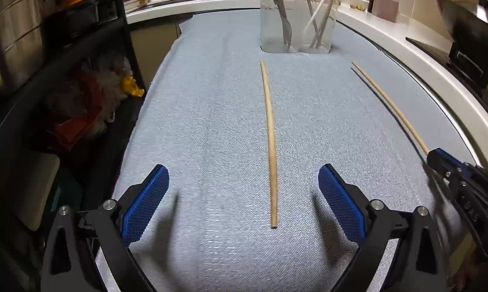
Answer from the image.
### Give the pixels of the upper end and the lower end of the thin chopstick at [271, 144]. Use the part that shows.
[263, 60] and [275, 227]

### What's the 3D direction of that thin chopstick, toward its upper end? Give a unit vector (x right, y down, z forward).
[0.05, -0.77, 0.64]

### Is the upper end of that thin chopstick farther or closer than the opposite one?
Farther.

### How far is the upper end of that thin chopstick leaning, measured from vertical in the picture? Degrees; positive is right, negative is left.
-4

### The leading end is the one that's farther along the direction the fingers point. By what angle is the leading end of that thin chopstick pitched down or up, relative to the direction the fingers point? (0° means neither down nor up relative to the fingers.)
25 degrees up.

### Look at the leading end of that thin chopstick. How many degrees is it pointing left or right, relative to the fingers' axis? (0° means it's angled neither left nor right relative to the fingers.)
3 degrees right.

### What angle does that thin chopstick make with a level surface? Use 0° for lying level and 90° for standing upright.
1 degree.

